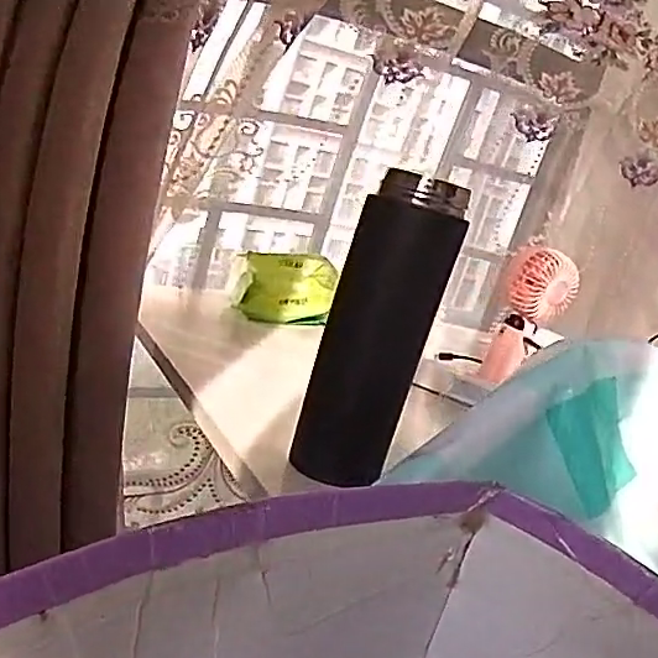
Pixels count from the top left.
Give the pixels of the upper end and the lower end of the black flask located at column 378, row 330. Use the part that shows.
column 426, row 176 and column 335, row 488
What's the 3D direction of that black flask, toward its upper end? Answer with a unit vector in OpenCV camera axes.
(0.23, -0.96, -0.16)
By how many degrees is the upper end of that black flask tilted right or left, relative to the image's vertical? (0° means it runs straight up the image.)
Right by 16 deg.
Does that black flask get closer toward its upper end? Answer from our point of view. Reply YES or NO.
YES
